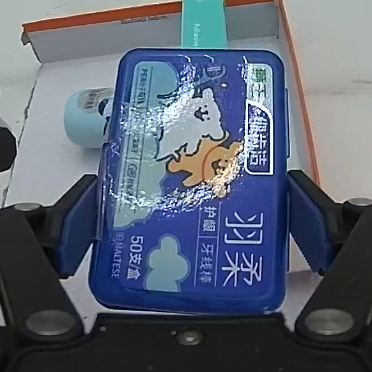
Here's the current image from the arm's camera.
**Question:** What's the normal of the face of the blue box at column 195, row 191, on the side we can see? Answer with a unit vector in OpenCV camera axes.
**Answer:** x=-0.07, y=-0.33, z=-0.94

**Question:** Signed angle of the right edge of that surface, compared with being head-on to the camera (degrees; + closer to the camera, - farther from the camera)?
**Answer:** 3

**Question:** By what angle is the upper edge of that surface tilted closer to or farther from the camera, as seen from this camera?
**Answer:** farther from the camera by 18 degrees

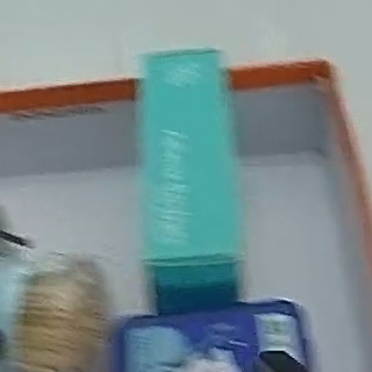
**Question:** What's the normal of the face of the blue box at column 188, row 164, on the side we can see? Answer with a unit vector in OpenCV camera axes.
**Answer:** x=-0.08, y=-0.67, z=-0.74

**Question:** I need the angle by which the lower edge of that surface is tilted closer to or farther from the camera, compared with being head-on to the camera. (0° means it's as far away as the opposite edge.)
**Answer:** closer to the camera by 44 degrees

